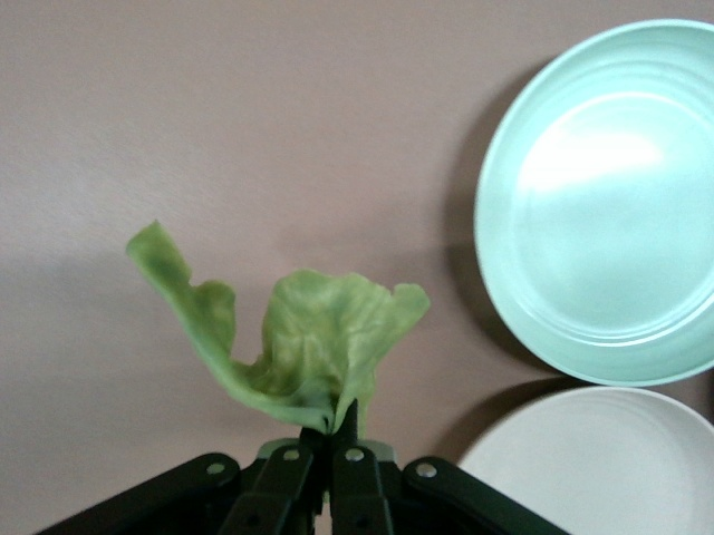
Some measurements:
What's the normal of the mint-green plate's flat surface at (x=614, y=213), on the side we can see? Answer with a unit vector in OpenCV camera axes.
[0.06, 0.13, -0.99]
